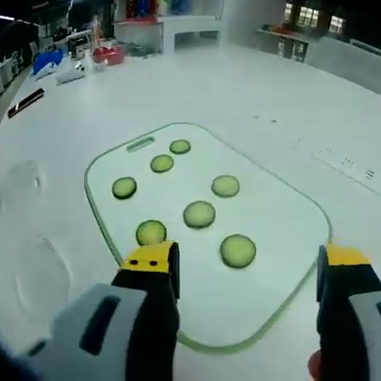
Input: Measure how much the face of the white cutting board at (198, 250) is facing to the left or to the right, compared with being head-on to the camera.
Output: 5 degrees to the left
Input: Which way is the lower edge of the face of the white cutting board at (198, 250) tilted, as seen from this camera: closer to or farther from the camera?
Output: Closer to the camera
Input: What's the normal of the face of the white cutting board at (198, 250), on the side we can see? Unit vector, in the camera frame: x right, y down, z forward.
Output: x=-0.08, y=-0.65, z=-0.76
